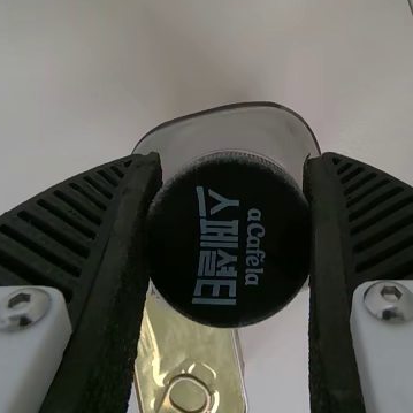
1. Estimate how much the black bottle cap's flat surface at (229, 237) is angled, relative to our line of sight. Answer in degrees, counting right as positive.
-2
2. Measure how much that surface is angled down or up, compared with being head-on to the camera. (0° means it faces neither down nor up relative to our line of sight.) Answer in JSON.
{"direction": "down", "degrees": 17}
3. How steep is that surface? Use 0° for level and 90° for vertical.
6°
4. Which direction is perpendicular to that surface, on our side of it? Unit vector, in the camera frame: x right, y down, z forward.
(-0.08, 0.23, -0.97)
